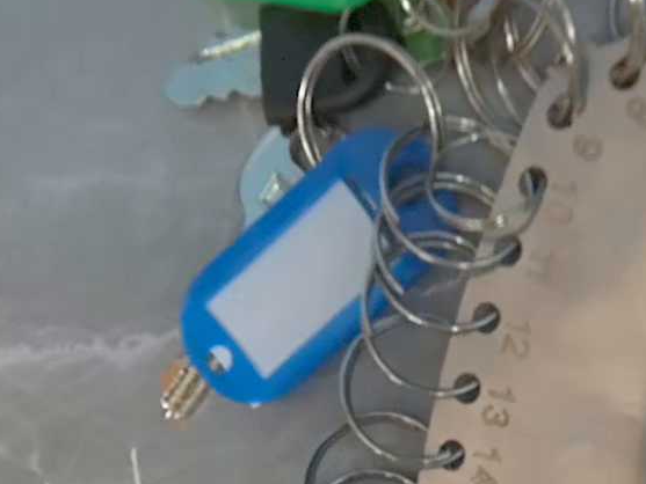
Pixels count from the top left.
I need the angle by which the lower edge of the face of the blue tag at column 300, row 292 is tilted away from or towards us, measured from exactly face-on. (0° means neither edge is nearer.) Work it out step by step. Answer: Normal (right, down, forward): [-0.19, -0.16, -0.97]
Result: Towards us by 6°.
